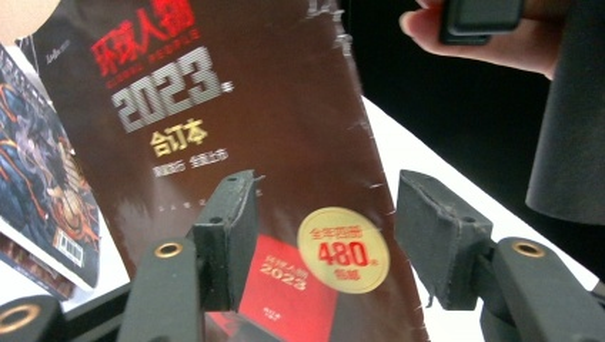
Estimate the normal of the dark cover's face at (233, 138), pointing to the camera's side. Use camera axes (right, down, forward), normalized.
[-0.39, 0.31, -0.87]
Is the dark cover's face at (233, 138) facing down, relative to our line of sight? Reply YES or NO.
YES
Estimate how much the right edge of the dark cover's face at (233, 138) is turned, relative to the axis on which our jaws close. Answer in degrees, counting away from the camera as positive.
-23
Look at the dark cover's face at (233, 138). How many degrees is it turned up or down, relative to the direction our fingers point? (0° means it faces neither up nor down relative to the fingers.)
down by 2°
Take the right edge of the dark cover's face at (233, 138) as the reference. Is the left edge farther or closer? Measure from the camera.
farther
